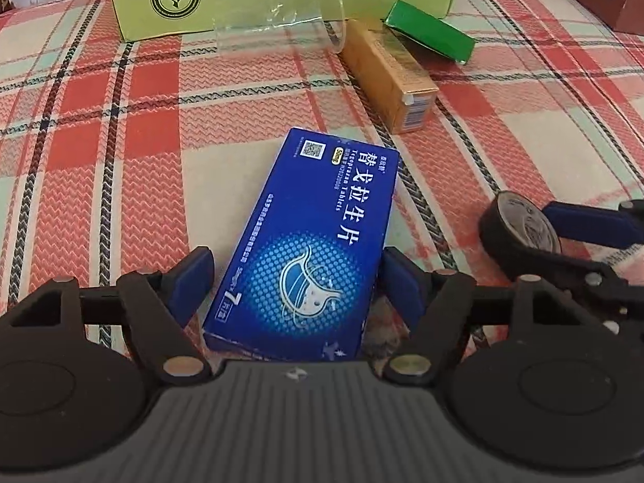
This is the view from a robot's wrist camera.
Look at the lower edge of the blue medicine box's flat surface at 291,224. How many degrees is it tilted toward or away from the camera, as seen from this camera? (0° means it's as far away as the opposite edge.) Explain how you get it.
Normal (right, down, forward): (0.06, -0.49, -0.87)
Result: 32° toward.

